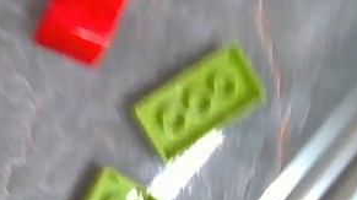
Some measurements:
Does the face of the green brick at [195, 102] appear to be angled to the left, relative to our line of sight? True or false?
False
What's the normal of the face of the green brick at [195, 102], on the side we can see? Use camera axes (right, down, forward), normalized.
(0.41, -0.03, -0.91)
